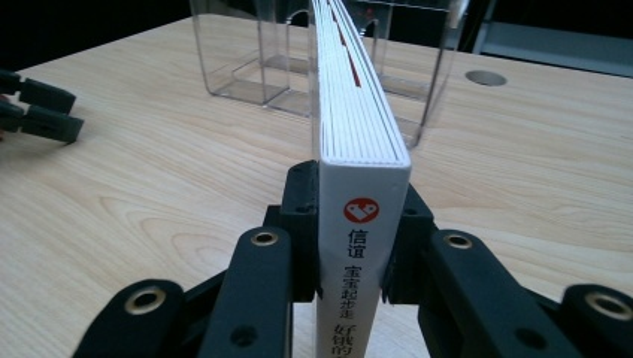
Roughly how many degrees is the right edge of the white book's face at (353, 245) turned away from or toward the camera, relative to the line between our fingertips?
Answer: 0 degrees
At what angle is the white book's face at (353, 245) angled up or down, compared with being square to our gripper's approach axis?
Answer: 15 degrees down
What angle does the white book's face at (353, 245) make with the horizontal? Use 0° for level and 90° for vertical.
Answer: 83 degrees
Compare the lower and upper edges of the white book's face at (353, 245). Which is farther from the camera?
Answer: the lower edge
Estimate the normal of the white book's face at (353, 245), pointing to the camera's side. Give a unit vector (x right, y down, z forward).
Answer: x=0.01, y=0.55, z=-0.84
